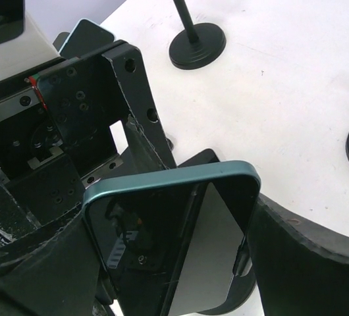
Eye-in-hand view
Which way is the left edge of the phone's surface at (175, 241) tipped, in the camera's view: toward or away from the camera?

Toward

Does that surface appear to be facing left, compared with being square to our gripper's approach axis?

Nope

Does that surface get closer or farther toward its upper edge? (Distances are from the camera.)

Closer

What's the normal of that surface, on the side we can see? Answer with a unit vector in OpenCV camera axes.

[0.18, 0.54, -0.82]

